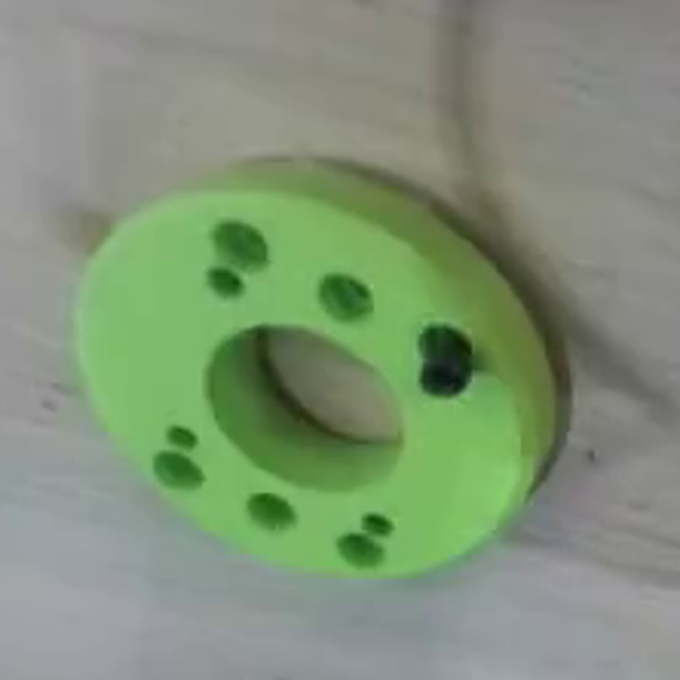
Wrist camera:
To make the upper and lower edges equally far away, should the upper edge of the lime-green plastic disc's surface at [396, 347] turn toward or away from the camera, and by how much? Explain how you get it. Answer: Normal (right, down, forward): [-0.41, 0.44, -0.80]
Result: Turn it away from the camera by 29 degrees
